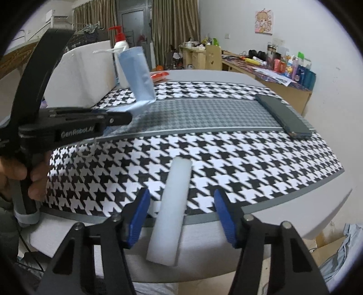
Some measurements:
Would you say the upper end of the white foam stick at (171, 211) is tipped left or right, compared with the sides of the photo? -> right
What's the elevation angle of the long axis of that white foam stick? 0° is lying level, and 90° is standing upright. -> 2 deg
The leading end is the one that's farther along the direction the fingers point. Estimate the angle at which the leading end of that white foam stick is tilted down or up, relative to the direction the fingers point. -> 35 deg up
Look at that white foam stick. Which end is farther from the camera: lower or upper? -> upper
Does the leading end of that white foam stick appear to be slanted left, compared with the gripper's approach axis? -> no
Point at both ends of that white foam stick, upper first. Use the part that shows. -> (183, 157) and (159, 264)
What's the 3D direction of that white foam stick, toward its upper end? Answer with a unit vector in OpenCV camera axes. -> [0.18, -0.72, 0.68]
